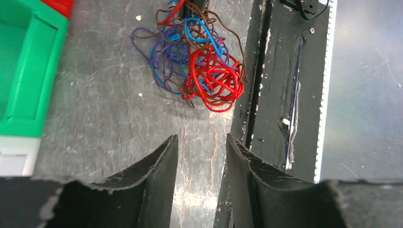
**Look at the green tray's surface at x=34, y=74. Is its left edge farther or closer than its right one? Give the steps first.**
Normal (right, down, forward): x=0.84, y=0.01, z=-0.54
Result: Closer.

